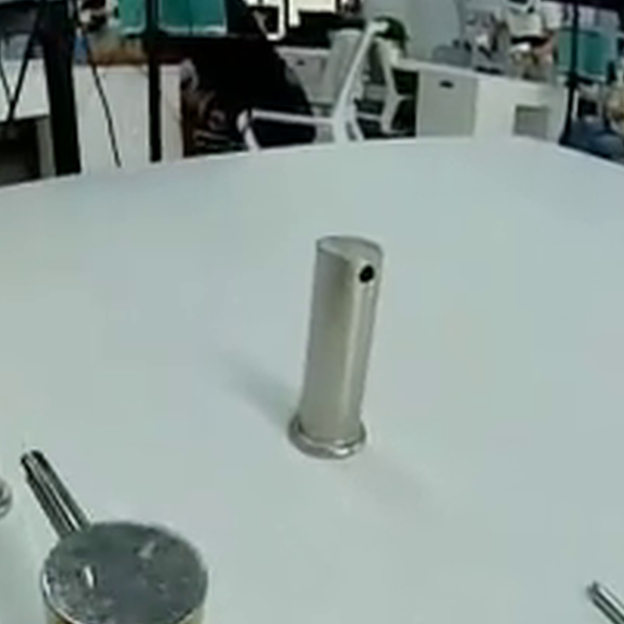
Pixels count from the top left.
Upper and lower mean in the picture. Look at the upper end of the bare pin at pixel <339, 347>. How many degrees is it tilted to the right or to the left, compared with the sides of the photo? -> Right by 7 degrees.
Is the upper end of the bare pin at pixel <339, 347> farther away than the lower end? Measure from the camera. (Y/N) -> N
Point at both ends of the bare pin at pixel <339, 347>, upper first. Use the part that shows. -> <350, 236> and <324, 457>
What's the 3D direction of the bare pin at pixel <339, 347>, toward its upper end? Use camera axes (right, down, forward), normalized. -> (0.08, -0.92, -0.39)
